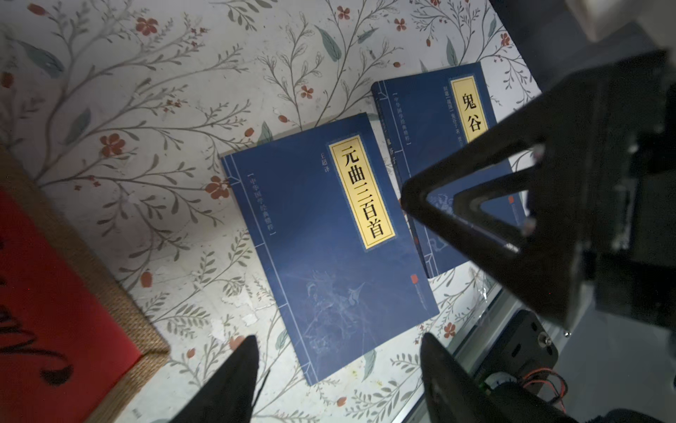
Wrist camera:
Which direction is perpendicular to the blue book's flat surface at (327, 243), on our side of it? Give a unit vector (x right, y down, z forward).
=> x=0.27, y=-0.06, z=-0.96
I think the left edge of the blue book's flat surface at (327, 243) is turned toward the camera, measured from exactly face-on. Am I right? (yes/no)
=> Yes.
